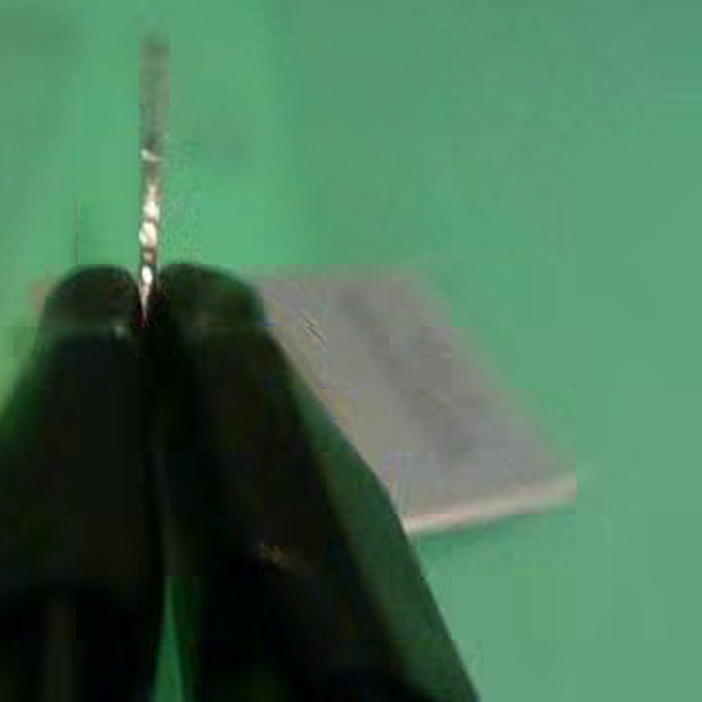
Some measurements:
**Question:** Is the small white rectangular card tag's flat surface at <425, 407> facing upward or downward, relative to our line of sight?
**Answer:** up

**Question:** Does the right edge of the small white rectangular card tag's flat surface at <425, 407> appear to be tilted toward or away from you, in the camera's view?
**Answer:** away

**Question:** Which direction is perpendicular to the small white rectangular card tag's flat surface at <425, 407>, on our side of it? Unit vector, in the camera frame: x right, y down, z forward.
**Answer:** x=0.31, y=-0.58, z=-0.75

